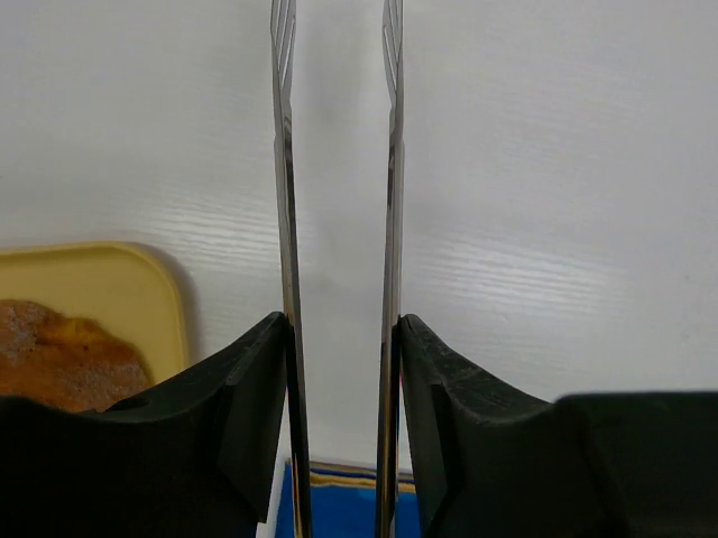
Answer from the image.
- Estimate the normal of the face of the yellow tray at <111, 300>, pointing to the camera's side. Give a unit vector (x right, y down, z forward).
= [0.04, 0.05, -1.00]
